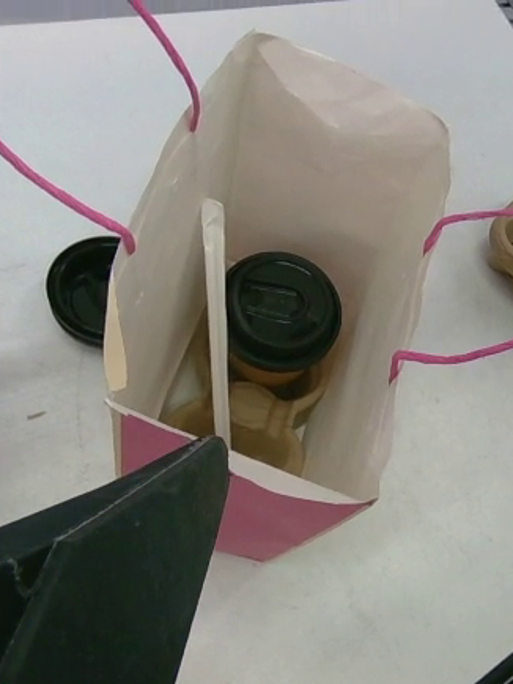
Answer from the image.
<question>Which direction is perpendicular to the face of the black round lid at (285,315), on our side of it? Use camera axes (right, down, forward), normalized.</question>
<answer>x=0.04, y=-0.42, z=-0.91</answer>
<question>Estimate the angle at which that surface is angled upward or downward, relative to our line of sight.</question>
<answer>27° upward</answer>
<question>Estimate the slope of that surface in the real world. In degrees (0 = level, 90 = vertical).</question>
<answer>7°</answer>
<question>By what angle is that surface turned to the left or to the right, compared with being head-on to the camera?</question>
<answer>5° to the right</answer>
